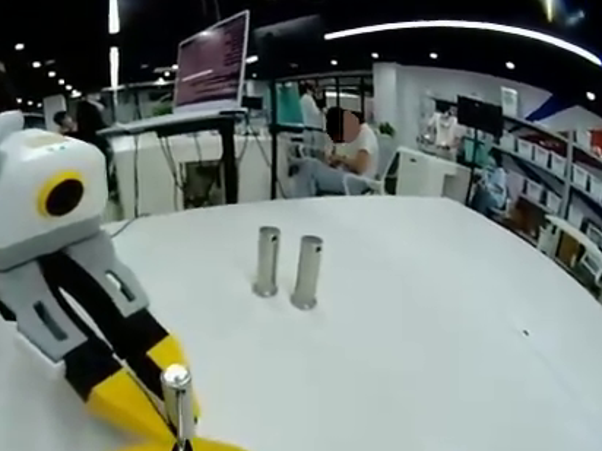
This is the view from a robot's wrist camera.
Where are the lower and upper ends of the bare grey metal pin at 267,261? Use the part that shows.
264,297 and 270,226
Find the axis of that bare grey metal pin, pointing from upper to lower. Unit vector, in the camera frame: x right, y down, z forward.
x=-0.12, y=0.94, z=0.33
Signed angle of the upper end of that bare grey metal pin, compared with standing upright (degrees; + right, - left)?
1
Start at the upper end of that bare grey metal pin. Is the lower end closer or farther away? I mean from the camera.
farther away
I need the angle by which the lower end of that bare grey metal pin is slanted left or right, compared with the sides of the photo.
5° left
